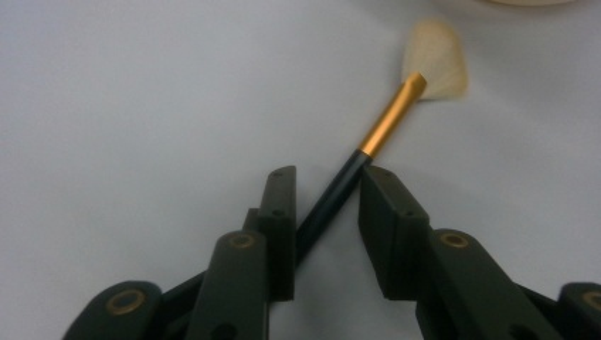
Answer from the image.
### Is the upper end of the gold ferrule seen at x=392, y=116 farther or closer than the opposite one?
Farther

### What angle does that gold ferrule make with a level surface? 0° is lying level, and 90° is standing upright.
0°

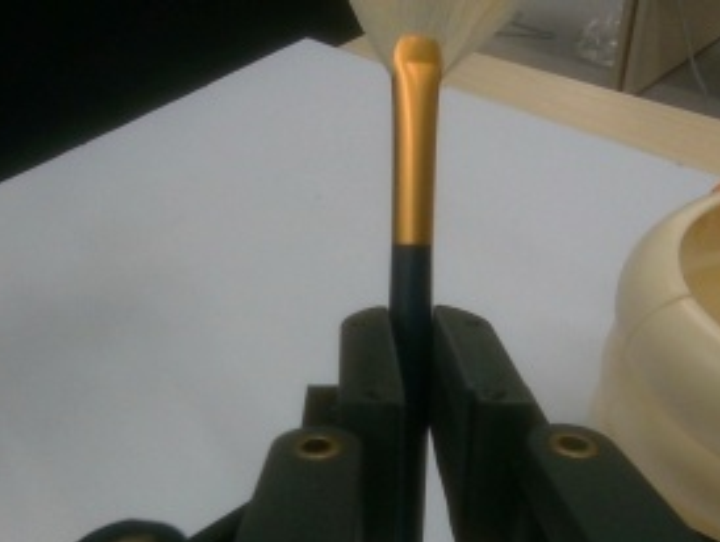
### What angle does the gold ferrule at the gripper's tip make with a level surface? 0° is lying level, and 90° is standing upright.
43°

